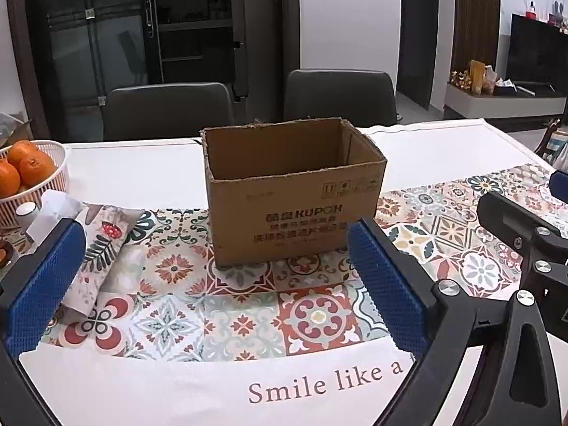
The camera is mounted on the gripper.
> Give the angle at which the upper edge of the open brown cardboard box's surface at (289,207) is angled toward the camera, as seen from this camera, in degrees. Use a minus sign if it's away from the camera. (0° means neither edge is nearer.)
40
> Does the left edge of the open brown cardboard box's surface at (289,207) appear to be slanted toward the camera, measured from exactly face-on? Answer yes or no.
Yes
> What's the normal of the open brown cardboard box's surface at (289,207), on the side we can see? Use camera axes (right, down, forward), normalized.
[0.24, 0.63, -0.74]
